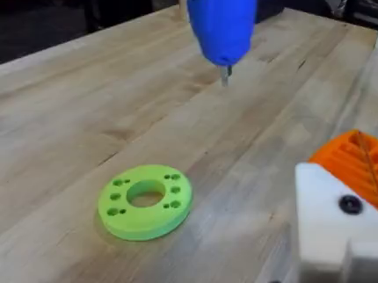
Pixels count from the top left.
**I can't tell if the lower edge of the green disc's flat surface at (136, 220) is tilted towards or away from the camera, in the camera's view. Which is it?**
towards

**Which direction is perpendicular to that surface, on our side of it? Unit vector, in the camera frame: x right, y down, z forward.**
x=-0.07, y=-0.73, z=-0.67

